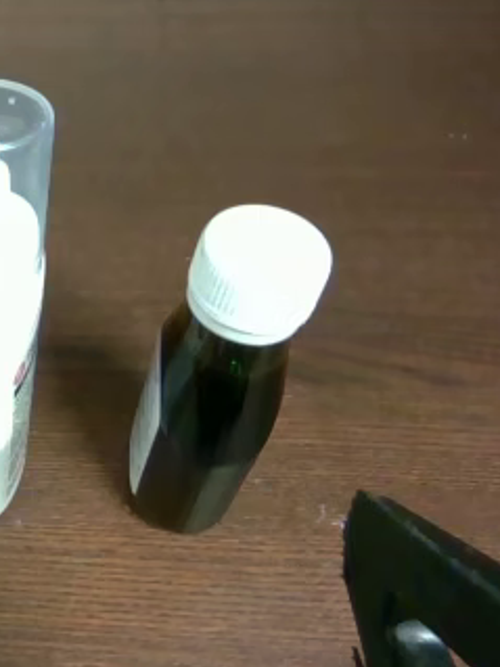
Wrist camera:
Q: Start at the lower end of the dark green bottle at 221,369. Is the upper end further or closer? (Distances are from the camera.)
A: closer
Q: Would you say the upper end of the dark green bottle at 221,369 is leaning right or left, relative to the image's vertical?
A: right
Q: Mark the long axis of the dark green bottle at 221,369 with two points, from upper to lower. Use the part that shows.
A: 274,207 and 168,530
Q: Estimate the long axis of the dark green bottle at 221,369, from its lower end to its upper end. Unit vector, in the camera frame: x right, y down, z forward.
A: [0.25, -0.76, -0.60]
